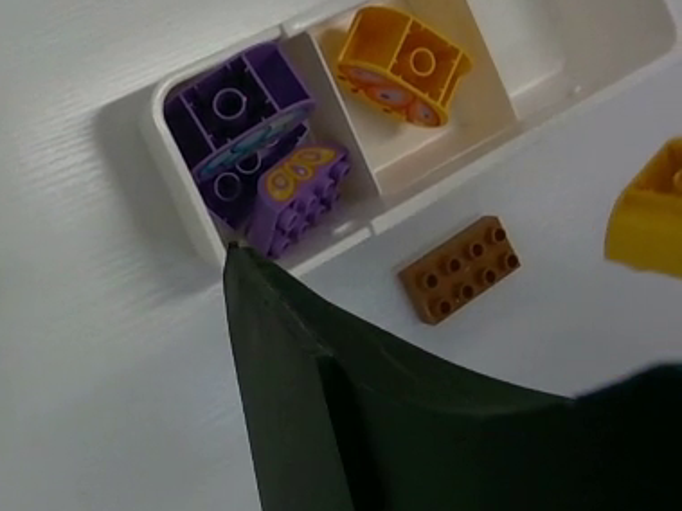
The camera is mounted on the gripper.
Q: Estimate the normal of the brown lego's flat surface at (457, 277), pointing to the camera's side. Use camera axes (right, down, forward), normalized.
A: (0.49, 0.02, -0.87)
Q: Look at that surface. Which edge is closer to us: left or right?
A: left
